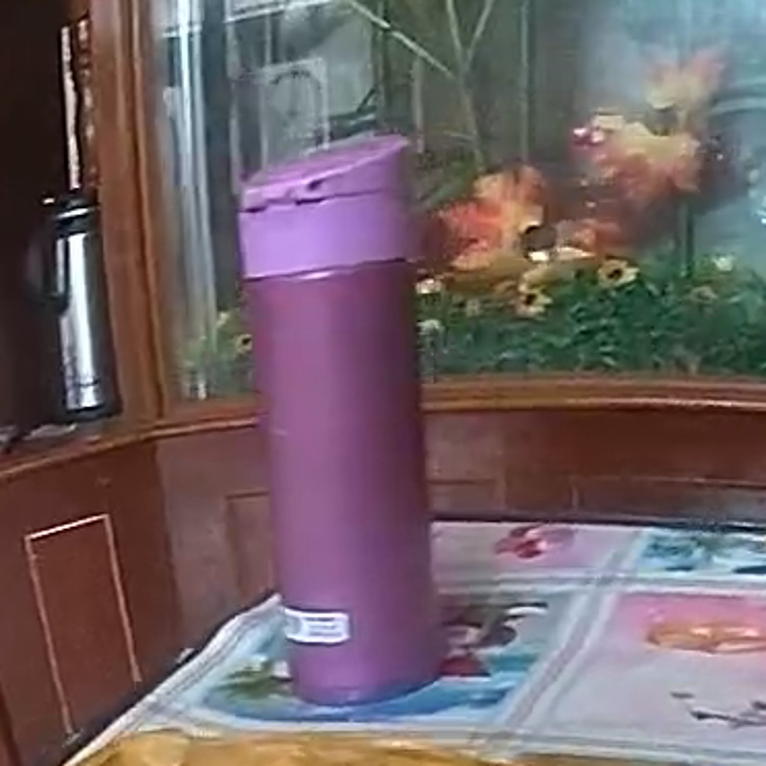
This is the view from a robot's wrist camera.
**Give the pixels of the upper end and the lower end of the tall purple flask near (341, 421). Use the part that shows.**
(325, 145) and (368, 702)

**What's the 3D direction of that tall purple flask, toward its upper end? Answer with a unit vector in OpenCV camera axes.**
[-0.09, -0.99, -0.13]

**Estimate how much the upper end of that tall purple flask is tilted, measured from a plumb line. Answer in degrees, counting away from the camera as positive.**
0

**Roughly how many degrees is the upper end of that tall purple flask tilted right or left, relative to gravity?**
0°

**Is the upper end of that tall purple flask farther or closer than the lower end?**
Closer

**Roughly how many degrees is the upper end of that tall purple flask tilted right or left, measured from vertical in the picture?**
Left by 4°

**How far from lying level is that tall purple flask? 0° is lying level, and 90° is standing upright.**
90°

